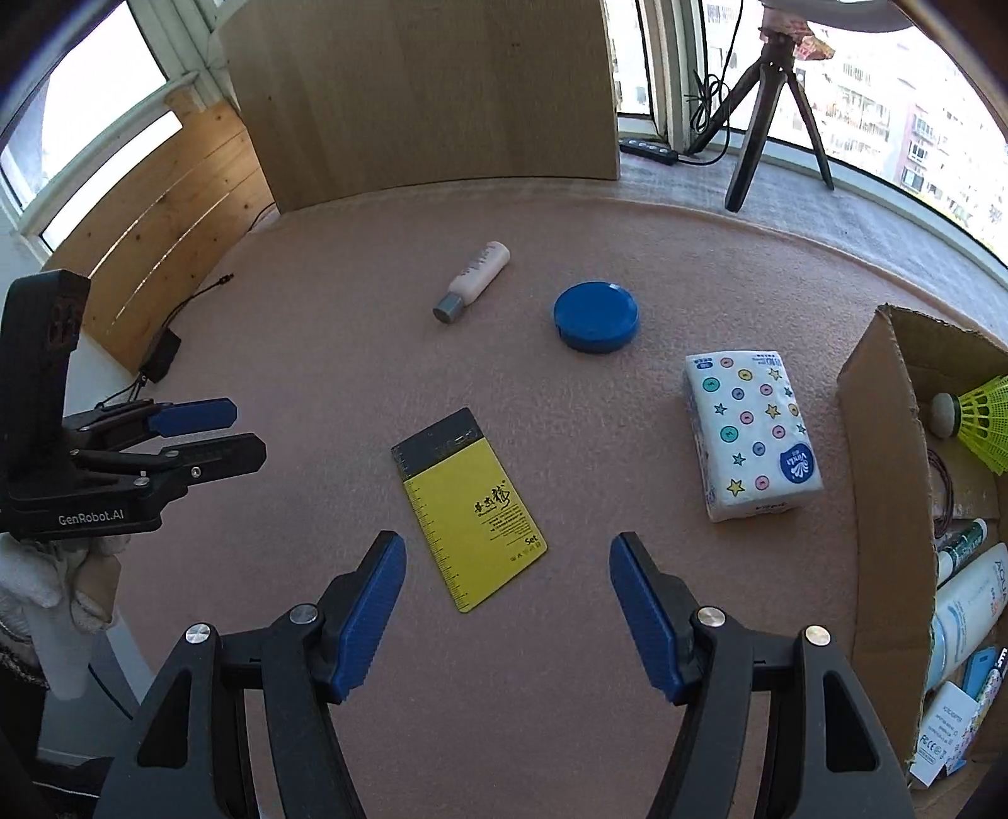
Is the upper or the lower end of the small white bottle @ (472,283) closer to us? lower
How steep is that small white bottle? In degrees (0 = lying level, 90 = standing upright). 4 deg
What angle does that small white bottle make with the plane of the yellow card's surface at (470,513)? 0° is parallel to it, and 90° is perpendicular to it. 4 deg
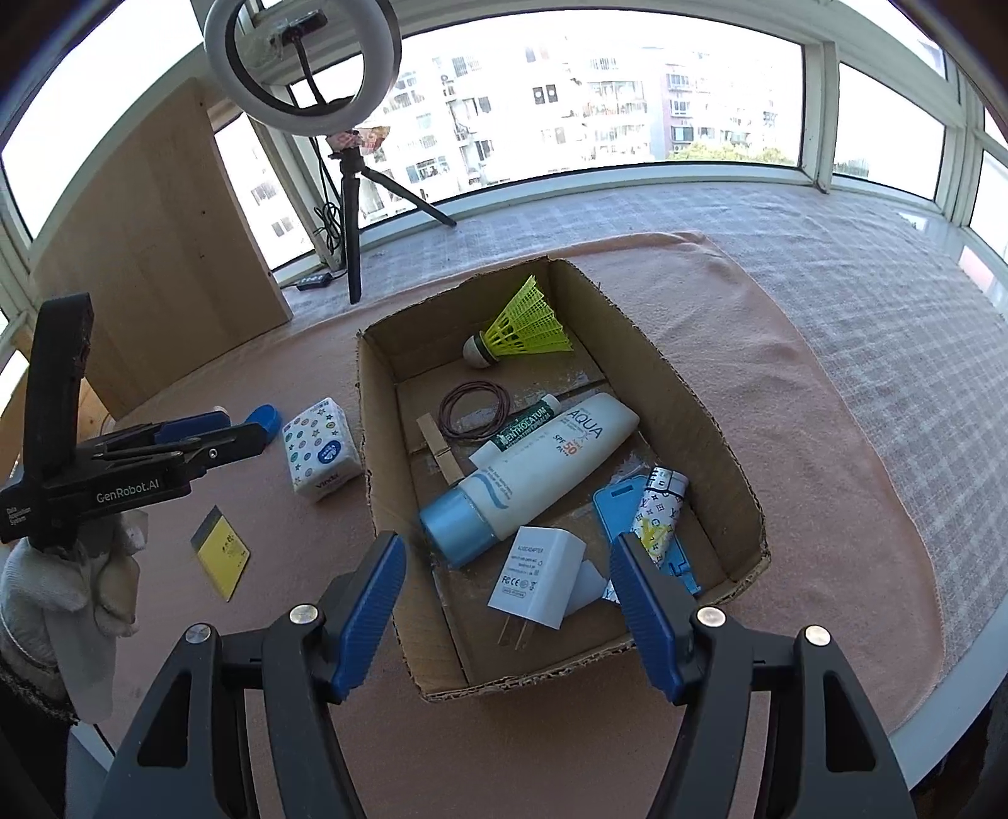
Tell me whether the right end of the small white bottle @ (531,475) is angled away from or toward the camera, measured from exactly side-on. away
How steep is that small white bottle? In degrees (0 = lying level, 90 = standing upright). 3 deg
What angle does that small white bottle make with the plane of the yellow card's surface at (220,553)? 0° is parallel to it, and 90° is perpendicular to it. 4 deg
